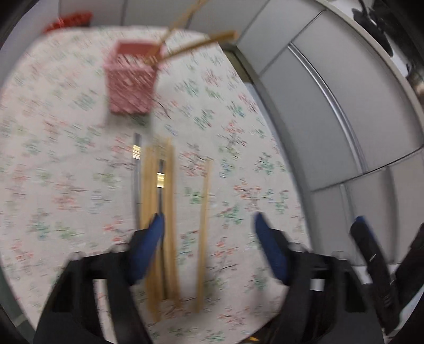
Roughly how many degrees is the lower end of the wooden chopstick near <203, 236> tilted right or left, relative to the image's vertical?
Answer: Left by 3 degrees
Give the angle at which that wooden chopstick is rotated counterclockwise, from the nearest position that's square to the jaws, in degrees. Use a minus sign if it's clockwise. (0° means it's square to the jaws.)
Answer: -4
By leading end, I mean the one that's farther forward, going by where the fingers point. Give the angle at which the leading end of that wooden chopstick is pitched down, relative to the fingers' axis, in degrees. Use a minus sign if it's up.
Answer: -55
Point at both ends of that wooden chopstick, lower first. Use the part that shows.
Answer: <199, 312> and <207, 159>
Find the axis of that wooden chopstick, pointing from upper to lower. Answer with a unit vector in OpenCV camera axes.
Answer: x=-0.05, y=0.93, z=-0.36
